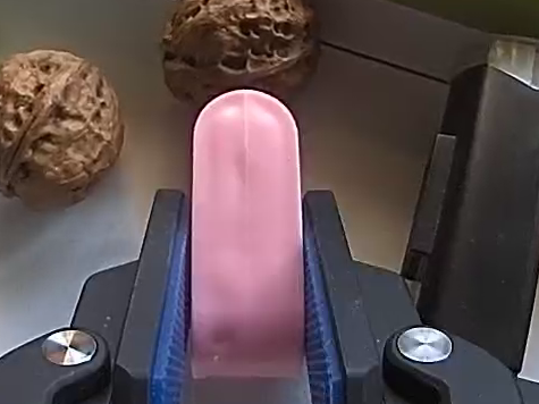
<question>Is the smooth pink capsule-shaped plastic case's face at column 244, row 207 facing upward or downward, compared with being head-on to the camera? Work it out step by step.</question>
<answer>Normal (right, down, forward): (0.03, -0.29, -0.96)
Result: upward</answer>
